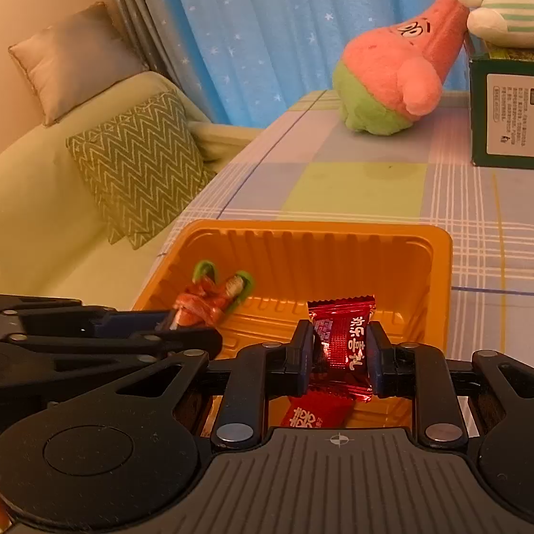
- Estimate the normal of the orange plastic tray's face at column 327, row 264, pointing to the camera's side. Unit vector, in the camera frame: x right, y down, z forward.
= [-0.44, 0.54, -0.72]
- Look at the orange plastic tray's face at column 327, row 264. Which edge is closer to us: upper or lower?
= Upper.
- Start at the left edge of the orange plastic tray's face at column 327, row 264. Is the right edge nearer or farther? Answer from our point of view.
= Nearer.
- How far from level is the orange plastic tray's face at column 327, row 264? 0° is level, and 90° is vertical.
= 74 degrees.
